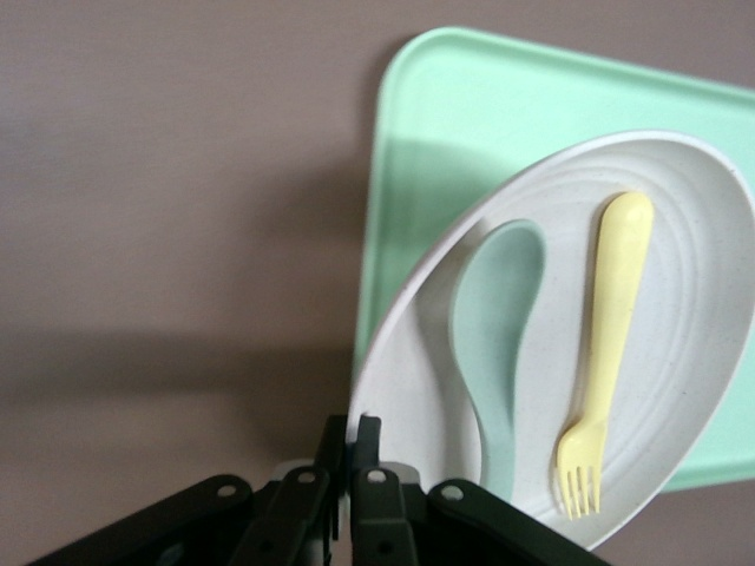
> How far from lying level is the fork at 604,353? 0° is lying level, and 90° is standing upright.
4°.
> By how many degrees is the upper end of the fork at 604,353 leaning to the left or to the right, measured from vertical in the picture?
Right by 11°.
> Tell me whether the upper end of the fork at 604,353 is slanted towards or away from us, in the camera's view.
Towards.
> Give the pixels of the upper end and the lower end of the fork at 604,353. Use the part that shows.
634,192 and 572,519
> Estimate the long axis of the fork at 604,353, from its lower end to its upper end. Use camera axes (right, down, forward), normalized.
x=0.02, y=-0.96, z=-0.29
